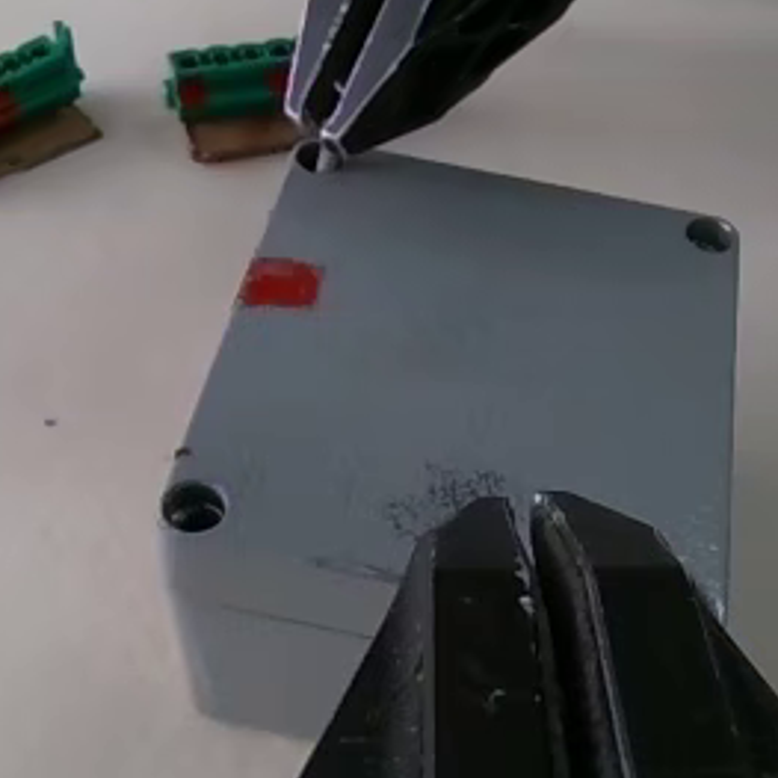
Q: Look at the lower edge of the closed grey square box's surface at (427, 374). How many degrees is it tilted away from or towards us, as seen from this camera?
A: towards us by 36°
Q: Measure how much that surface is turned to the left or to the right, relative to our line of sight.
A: to the right by 6°
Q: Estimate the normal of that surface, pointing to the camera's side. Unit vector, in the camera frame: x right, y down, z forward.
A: [0.06, -0.58, -0.81]
